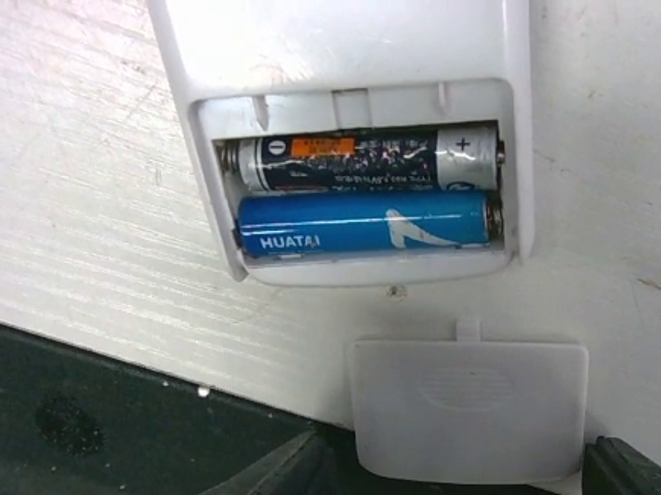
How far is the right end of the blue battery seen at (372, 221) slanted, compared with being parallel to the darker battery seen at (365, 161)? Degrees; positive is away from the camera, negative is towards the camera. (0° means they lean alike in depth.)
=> 2
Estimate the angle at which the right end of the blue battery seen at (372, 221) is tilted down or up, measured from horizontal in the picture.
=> 2° up
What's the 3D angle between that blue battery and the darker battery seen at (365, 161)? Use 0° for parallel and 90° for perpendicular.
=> 2°
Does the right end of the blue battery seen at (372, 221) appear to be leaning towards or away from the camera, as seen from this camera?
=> towards
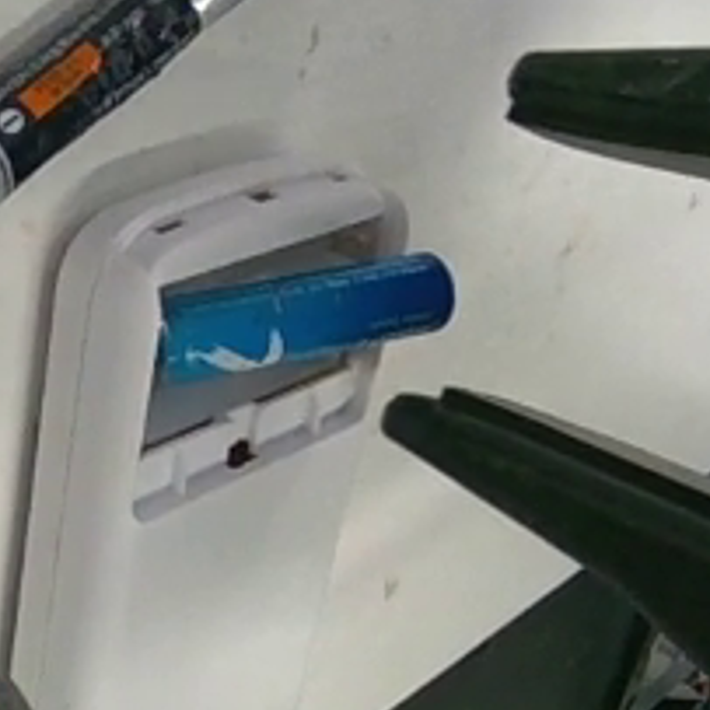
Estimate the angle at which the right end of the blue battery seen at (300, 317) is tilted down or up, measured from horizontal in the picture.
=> 11° up
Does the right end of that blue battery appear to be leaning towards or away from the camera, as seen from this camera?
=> away
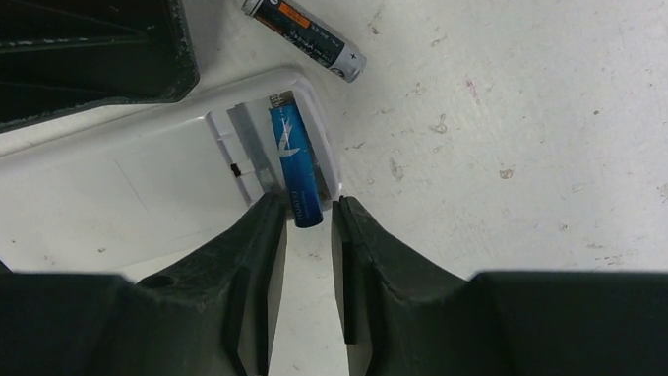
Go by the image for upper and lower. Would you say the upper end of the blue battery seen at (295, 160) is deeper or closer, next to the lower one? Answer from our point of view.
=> closer
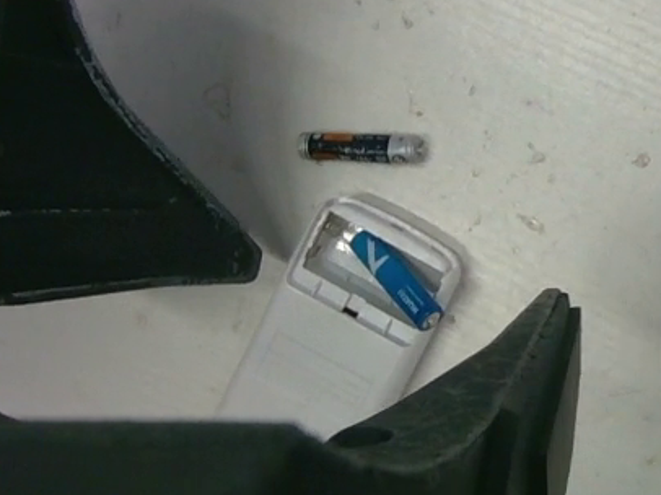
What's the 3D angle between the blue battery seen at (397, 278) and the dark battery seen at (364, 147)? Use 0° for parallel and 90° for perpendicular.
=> 44°
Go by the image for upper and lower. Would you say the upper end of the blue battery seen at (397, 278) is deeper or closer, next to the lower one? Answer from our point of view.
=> deeper
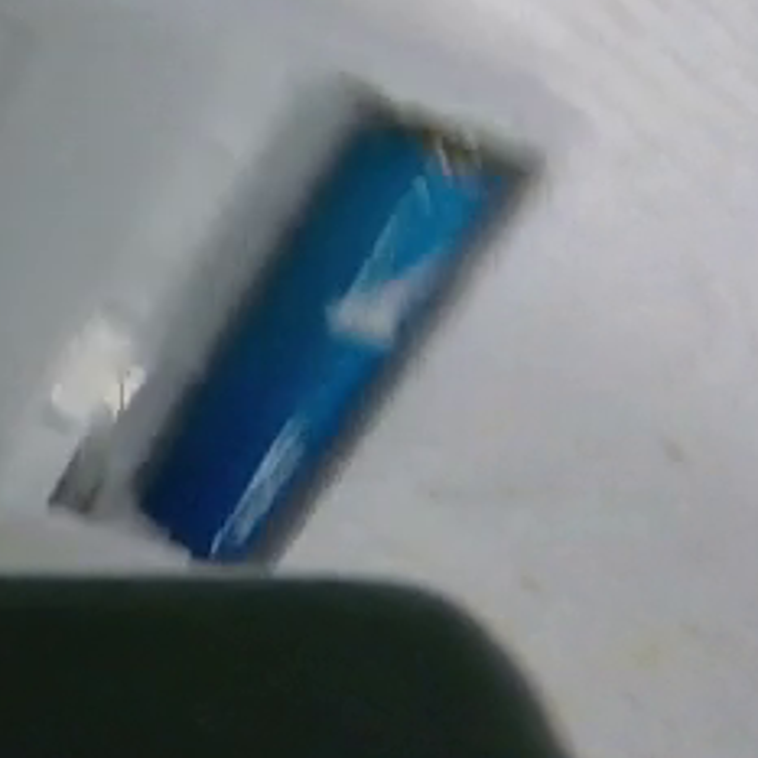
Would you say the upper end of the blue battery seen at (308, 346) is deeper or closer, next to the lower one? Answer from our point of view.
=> closer
